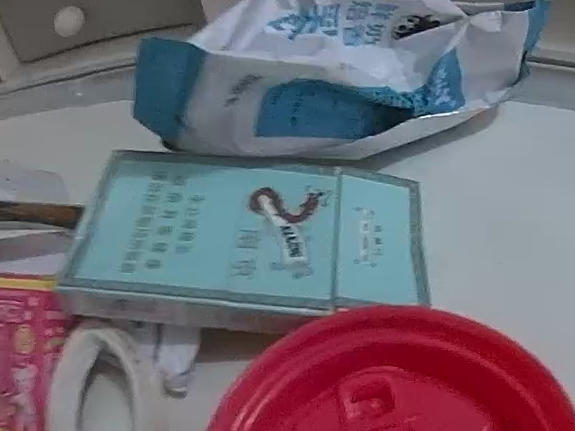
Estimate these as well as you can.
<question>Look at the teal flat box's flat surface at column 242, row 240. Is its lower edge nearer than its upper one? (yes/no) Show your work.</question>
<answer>Normal (right, down, forward): [0.01, -0.64, -0.77]
Result: Yes.</answer>
